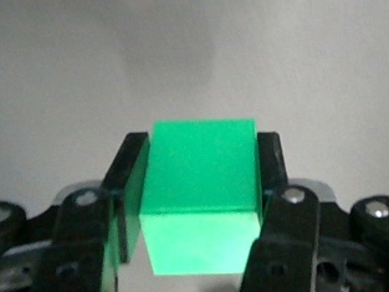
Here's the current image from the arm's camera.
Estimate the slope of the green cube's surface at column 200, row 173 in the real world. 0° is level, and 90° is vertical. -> 88°
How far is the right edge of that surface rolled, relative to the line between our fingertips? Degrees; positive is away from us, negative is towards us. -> -1
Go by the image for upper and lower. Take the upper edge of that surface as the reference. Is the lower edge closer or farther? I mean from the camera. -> closer
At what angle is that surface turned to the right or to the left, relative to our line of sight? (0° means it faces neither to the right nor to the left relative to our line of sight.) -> 6° to the left
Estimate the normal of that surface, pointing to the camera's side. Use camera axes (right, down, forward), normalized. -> x=-0.10, y=-0.62, z=-0.78
